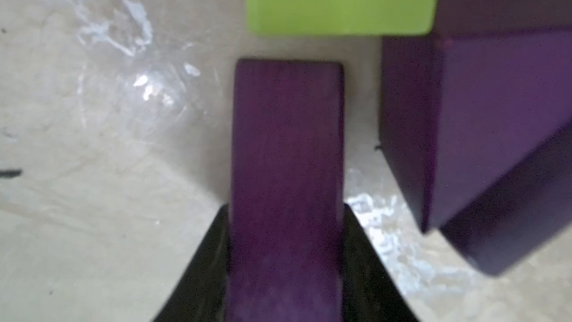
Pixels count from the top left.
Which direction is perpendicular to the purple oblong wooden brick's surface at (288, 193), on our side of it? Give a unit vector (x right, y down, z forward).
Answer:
(-0.03, 0.29, -0.96)
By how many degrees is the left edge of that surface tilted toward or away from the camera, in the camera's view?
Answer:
1 degree away from the camera.
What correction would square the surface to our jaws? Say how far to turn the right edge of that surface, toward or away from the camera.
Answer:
Turn it 2 degrees away from the camera.
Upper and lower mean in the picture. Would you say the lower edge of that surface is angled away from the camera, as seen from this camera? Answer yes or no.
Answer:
Yes.
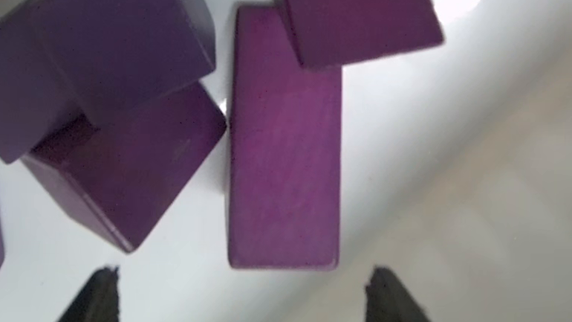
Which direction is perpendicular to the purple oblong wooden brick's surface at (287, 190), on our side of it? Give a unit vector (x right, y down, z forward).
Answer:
(0.15, 0.35, -0.92)
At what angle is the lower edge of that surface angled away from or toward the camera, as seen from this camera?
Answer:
24 degrees away from the camera.
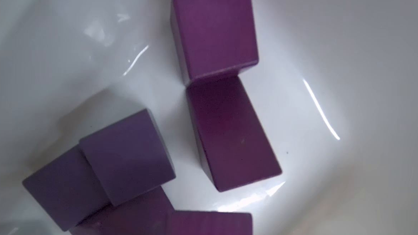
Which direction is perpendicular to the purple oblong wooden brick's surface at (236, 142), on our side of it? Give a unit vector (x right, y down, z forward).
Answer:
(0.01, -0.58, -0.82)
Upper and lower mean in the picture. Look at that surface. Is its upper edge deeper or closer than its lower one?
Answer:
Deeper.
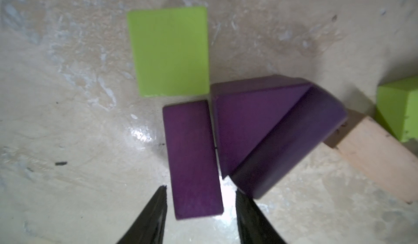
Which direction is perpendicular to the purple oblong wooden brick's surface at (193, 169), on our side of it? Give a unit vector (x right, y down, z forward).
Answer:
(-0.04, 0.13, -0.99)
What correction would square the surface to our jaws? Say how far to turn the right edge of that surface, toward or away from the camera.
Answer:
Turn it 5 degrees away from the camera.
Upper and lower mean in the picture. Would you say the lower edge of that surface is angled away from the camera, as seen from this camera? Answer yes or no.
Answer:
Yes.
